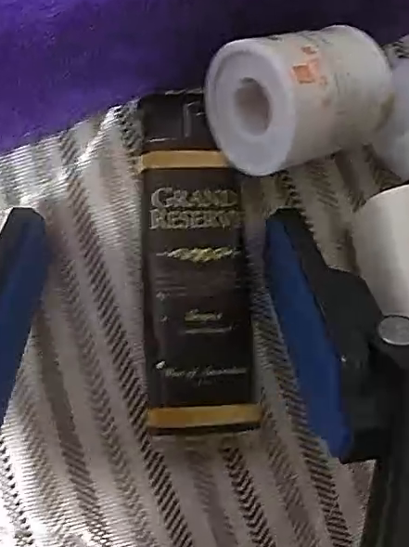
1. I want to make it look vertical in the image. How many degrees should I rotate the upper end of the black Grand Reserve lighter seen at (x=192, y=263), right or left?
Turn it right by 4°
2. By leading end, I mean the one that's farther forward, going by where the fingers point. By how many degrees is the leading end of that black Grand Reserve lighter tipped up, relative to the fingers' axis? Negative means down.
45
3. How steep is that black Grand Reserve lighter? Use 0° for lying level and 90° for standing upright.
0°
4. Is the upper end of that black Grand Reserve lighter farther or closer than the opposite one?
Farther
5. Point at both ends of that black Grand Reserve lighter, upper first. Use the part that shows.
(x=178, y=92) and (x=203, y=433)
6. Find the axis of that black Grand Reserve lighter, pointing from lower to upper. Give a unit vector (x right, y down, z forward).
(-0.08, -0.98, 0.17)
